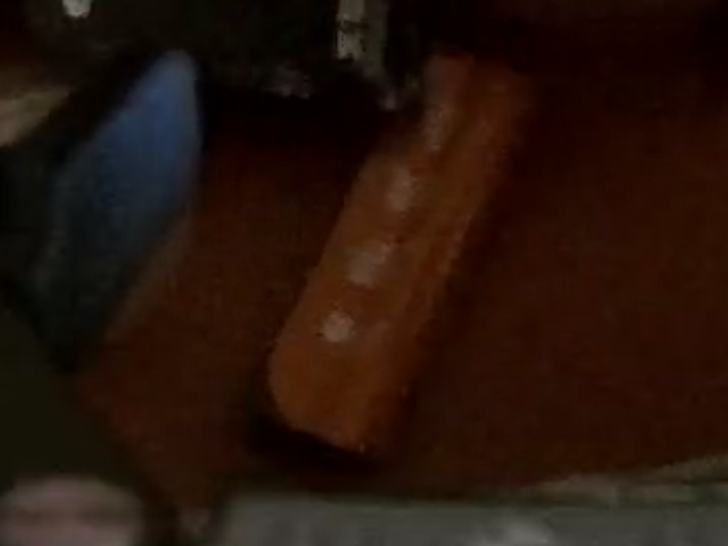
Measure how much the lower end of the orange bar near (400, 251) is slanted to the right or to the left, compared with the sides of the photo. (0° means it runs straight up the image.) to the left by 28°
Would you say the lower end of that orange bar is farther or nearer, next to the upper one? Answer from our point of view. nearer
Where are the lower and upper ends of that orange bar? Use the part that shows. (301, 439) and (498, 60)
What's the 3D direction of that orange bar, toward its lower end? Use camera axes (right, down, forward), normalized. [-0.44, 0.85, -0.30]
